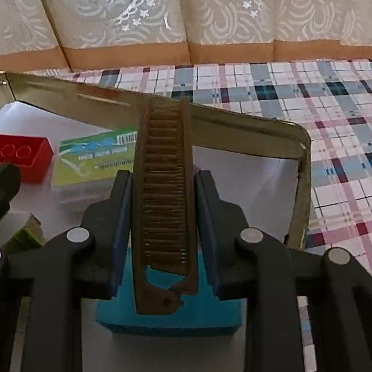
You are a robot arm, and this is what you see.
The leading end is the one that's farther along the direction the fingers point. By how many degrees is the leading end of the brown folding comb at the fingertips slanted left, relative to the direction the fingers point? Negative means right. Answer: 0
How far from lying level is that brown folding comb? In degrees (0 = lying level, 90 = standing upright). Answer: 11°
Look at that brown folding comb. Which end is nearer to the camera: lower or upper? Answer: the lower end
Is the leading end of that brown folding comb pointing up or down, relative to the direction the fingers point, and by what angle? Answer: 33° up
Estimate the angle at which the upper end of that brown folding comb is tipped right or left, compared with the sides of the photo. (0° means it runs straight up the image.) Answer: 1° left
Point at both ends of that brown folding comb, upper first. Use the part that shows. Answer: [163, 98] and [165, 315]
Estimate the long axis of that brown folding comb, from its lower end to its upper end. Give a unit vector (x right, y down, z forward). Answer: [-0.05, -0.90, 0.43]
